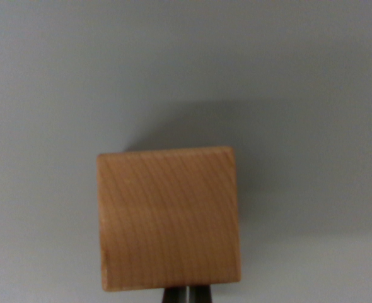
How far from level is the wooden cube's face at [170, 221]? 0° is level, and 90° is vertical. 1°
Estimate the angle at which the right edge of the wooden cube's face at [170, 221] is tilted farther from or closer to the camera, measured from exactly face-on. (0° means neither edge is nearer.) 2° closer
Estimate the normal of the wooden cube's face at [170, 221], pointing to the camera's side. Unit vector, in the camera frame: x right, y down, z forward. x=0.00, y=-0.01, z=-1.00
